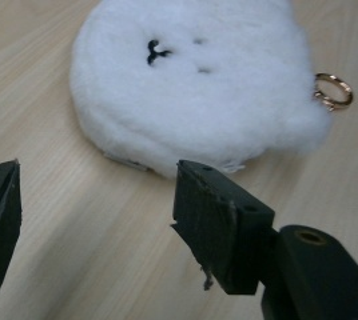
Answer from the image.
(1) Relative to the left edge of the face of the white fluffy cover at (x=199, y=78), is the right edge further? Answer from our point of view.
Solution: Yes.
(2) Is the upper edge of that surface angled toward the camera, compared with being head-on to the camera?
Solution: No.
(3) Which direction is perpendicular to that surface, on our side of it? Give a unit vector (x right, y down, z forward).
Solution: [0.32, -0.38, -0.87]
